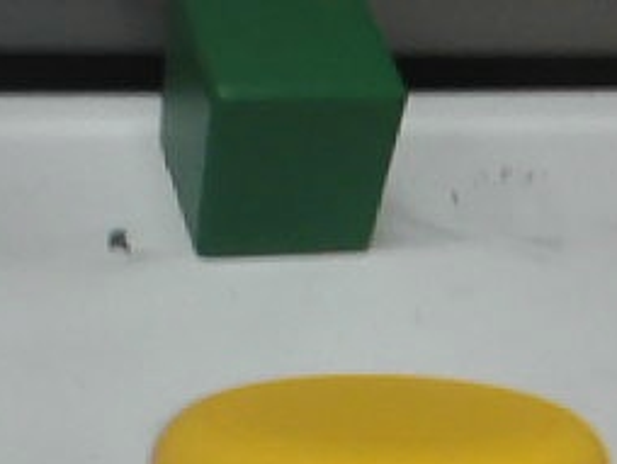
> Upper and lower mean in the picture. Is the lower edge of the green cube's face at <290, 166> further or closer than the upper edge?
Further.
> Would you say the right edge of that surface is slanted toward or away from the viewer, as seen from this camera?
Away.
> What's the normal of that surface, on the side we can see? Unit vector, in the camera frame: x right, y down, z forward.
x=0.22, y=0.64, z=-0.74
